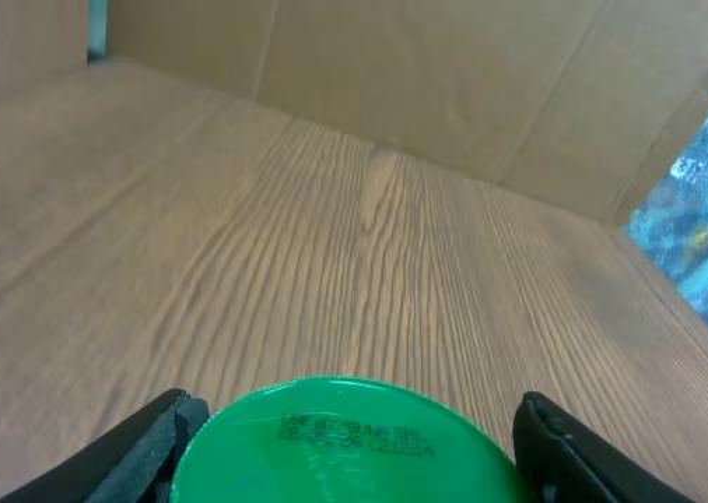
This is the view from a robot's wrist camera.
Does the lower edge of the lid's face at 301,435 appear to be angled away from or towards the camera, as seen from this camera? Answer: towards
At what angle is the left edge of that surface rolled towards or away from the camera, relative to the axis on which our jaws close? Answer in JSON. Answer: {"direction": "towards", "degrees": 7}
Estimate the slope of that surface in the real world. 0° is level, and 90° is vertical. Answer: 11°
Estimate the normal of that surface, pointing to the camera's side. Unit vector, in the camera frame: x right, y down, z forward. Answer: [0.12, -0.86, -0.49]
